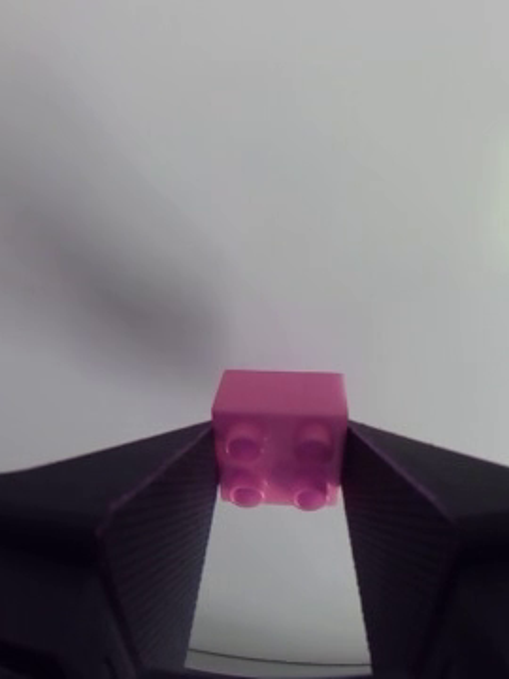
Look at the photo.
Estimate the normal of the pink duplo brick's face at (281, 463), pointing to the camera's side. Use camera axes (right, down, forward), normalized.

[-0.11, 0.27, -0.96]

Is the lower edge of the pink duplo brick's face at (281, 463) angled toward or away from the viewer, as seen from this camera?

Away.

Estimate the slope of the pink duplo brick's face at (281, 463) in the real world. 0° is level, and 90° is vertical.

3°.

